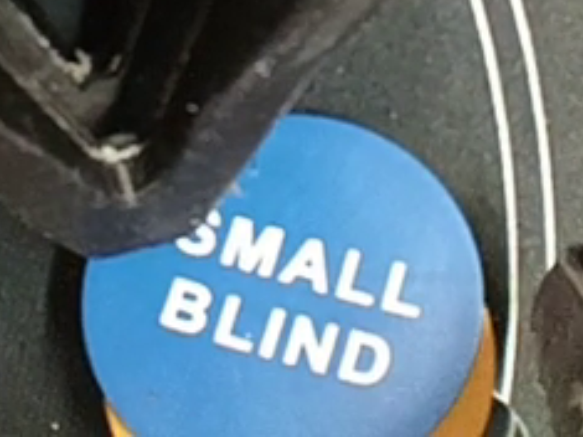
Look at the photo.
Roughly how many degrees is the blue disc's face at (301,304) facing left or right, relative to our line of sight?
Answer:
4° right
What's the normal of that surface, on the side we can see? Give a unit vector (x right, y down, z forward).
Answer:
(0.07, -0.07, -1.00)
